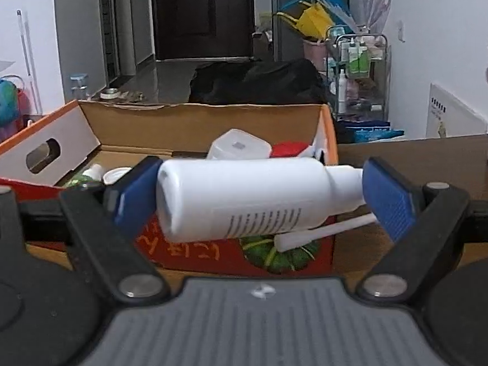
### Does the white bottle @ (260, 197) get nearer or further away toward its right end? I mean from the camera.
further away

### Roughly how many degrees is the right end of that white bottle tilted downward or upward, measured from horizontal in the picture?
upward by 5°

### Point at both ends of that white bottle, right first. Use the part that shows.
(363, 185) and (156, 204)

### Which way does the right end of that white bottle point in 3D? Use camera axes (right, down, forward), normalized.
[0.91, -0.06, 0.41]

